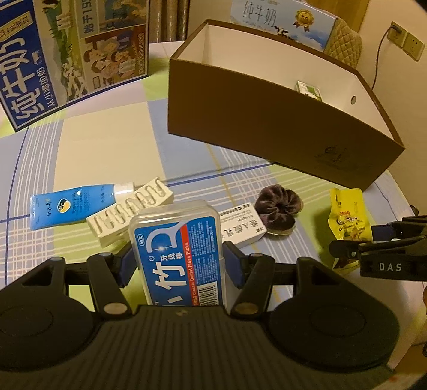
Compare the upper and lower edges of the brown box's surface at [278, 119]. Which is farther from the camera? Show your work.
Normal (right, down, forward): [-0.20, 0.83, -0.53]
Result: lower
